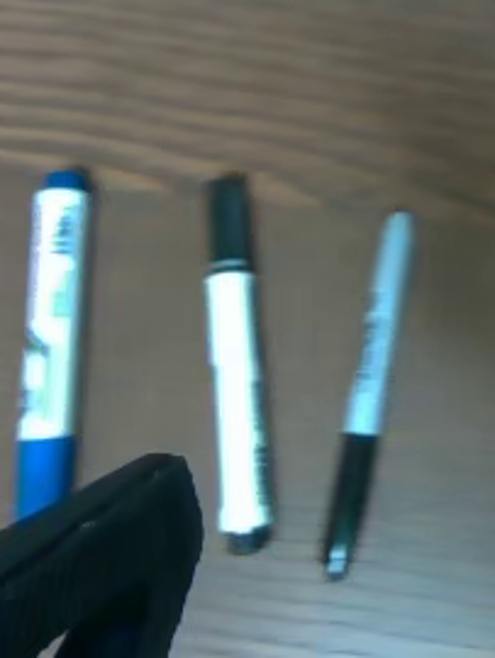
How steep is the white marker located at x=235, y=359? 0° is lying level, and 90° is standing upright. 2 degrees
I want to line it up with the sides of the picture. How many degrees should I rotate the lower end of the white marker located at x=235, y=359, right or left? Turn it left by 4 degrees
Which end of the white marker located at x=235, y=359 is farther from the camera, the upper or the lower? Upper
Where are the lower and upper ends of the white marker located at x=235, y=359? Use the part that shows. x=248, y=552 and x=224, y=176
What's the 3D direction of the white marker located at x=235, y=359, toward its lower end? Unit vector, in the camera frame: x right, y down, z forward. [0.08, 0.97, -0.21]
